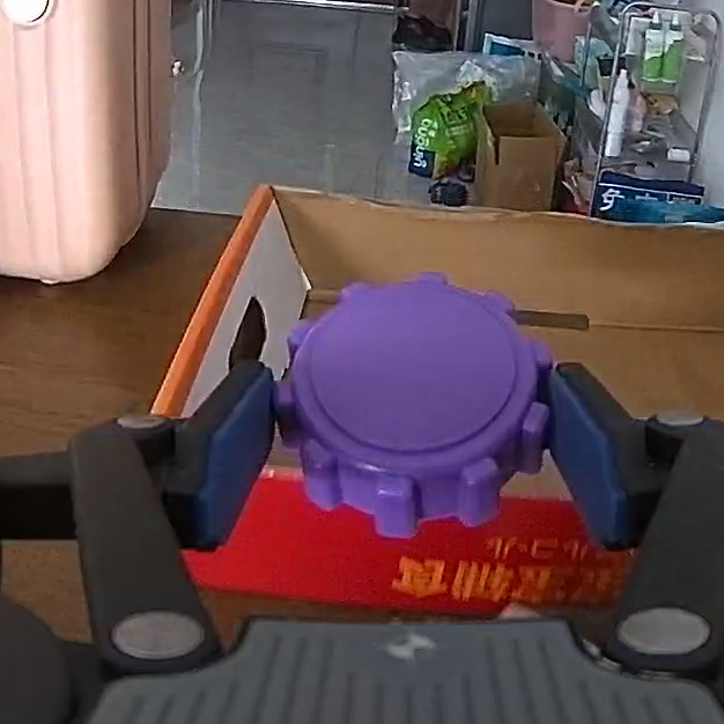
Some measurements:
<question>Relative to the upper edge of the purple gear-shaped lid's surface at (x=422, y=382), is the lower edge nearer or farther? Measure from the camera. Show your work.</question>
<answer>Normal (right, down, forward): x=-0.09, y=-0.66, z=-0.75
Result: nearer</answer>
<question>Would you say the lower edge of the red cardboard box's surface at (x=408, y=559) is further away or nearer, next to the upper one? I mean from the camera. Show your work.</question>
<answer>Normal (right, down, forward): x=-0.09, y=0.63, z=-0.78
Result: further away</answer>
